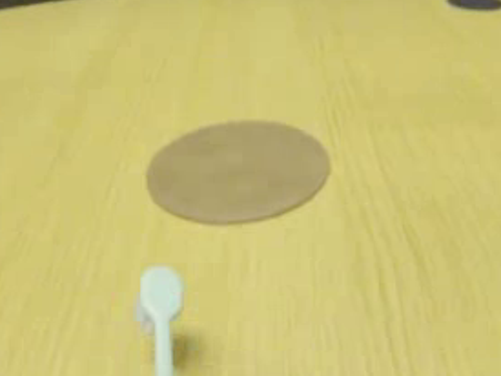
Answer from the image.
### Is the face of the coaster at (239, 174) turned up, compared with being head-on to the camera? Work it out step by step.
Normal (right, down, forward): (-0.07, -0.81, -0.59)
Result: yep

